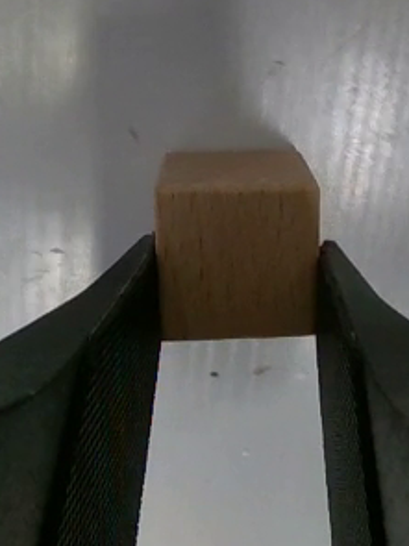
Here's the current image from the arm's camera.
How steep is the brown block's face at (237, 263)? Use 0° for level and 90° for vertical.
3 degrees

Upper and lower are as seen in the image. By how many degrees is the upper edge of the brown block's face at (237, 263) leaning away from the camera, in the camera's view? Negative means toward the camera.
-22

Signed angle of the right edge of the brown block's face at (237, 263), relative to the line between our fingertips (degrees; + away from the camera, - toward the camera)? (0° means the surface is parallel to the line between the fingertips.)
3

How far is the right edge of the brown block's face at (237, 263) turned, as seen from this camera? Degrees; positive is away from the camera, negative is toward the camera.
0

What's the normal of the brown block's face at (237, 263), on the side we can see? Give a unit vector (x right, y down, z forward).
(-0.04, 0.39, -0.92)

